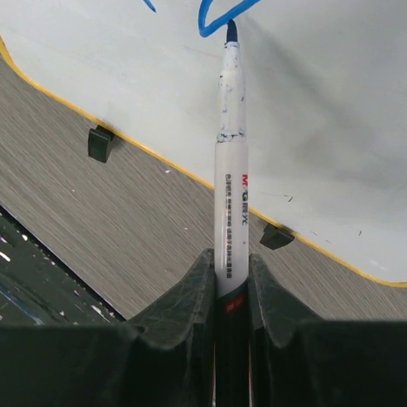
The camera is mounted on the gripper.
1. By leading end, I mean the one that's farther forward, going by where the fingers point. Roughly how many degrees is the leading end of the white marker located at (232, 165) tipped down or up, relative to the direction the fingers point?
up by 41 deg
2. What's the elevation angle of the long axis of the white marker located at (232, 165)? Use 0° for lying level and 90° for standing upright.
23 deg
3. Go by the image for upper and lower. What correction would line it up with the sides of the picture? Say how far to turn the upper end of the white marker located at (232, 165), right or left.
0 deg
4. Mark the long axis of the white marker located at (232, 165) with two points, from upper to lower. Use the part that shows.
(232, 22) and (232, 296)
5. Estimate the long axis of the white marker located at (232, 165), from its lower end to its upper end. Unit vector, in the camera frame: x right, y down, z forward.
[0.00, -1.00, 0.01]
